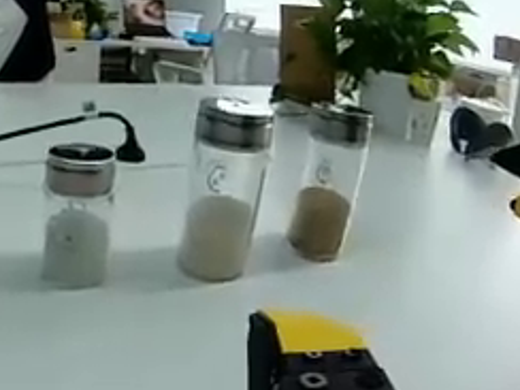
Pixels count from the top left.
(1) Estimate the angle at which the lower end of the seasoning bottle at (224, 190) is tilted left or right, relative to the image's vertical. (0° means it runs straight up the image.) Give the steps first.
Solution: Ends: lower (209, 281); upper (234, 99)
Result: 8° left
